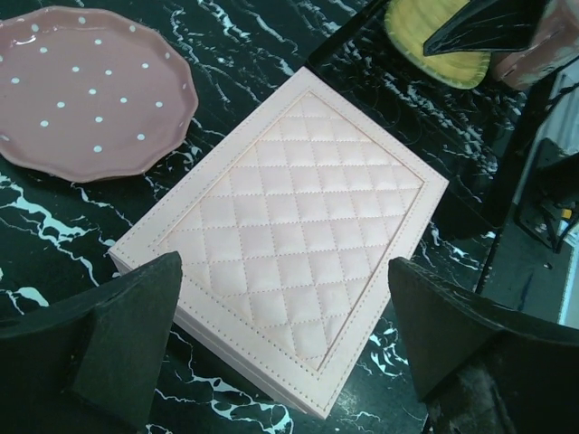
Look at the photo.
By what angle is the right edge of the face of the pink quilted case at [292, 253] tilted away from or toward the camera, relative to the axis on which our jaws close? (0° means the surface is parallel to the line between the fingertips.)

Away from the camera by 17 degrees

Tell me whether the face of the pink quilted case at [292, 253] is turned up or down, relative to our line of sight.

Up

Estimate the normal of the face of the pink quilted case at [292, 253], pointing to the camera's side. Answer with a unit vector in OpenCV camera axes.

[0.29, -0.37, -0.88]

